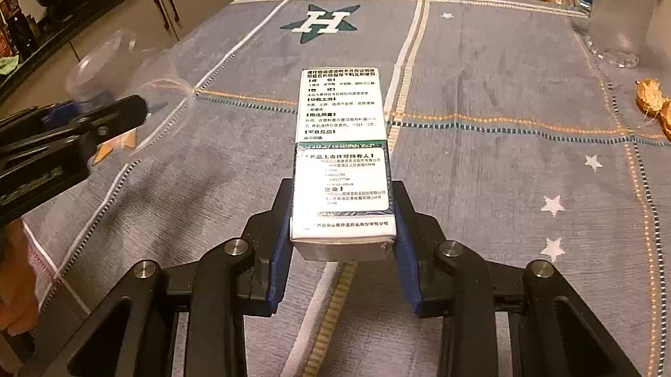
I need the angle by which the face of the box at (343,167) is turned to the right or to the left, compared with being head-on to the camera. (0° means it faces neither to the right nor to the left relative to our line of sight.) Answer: to the left by 1 degree
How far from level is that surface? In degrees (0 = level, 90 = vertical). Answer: 12 degrees
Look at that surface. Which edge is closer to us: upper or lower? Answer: the lower edge
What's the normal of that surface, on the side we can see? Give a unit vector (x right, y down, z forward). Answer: x=-0.04, y=-0.40, z=-0.91
